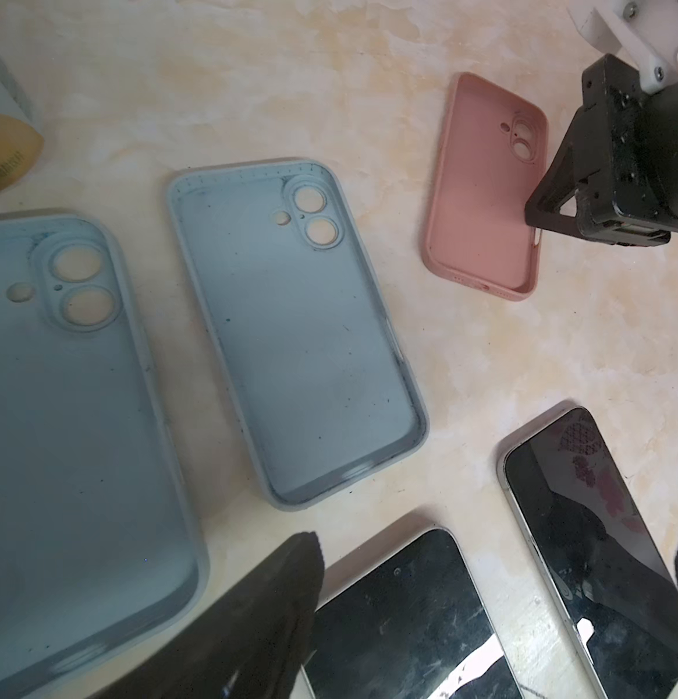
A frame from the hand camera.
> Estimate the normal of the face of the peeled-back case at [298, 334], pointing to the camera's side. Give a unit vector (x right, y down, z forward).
x=0.08, y=-0.27, z=-0.96
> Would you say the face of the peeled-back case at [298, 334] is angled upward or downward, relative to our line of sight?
Upward
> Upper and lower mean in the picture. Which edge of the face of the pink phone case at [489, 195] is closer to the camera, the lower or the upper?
The lower edge
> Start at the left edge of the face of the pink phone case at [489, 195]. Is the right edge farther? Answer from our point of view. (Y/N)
Y
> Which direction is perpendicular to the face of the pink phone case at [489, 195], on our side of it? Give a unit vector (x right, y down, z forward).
x=0.08, y=-0.27, z=-0.96
